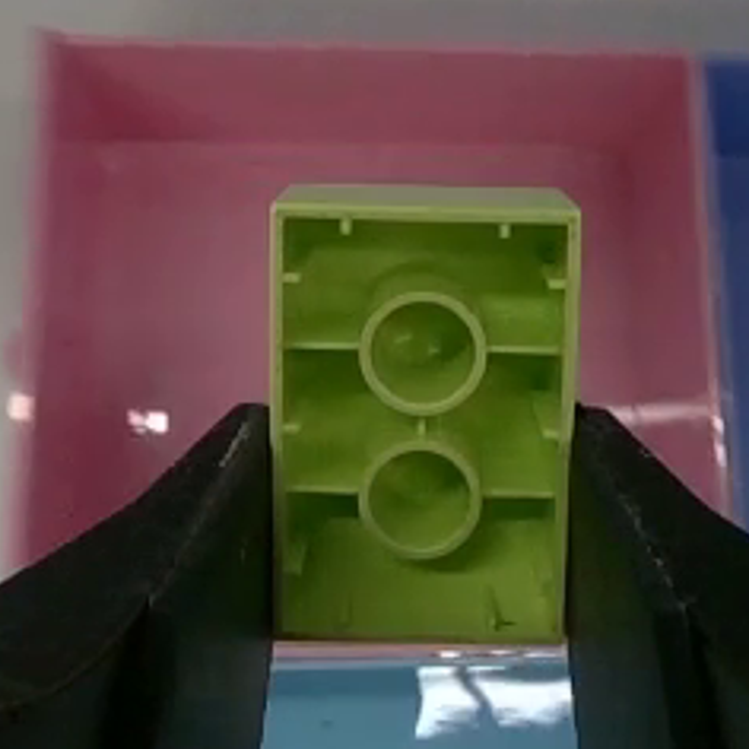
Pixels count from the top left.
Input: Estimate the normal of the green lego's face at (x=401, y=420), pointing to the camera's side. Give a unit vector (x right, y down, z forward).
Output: (0.04, 0.13, -0.99)
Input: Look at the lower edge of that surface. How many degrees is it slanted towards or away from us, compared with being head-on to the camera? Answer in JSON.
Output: {"direction": "away", "degrees": 10}
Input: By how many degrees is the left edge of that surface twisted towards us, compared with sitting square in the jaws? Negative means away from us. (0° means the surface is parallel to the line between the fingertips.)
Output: 5
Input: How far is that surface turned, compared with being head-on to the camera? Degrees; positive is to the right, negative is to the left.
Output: 4
